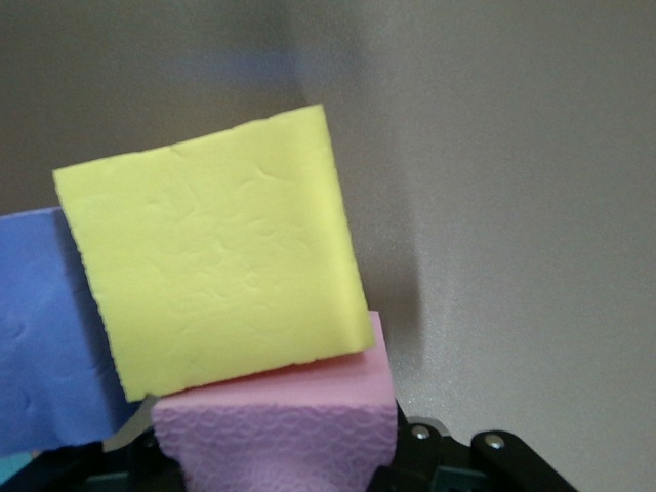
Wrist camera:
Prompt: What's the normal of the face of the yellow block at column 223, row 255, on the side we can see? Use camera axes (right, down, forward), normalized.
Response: (0.04, 0.12, -0.99)

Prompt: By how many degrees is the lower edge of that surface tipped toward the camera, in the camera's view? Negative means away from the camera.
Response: -8

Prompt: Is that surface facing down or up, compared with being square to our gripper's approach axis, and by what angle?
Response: 0°

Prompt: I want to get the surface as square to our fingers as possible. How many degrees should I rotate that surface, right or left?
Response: Turn it 2° left

